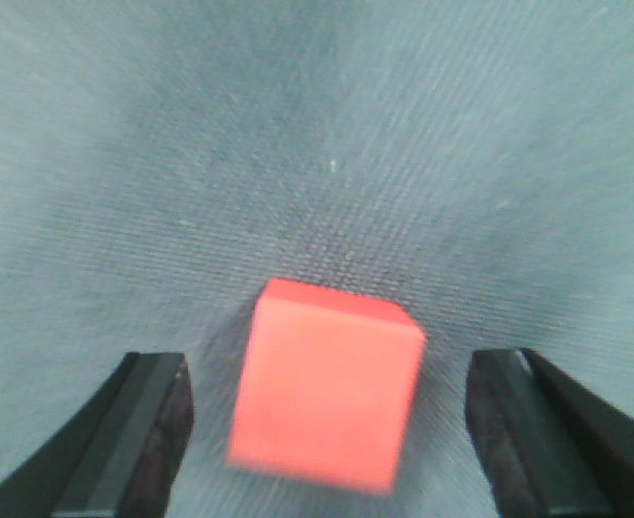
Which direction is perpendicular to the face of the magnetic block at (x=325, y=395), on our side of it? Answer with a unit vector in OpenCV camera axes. x=0.05, y=0.05, z=-1.00
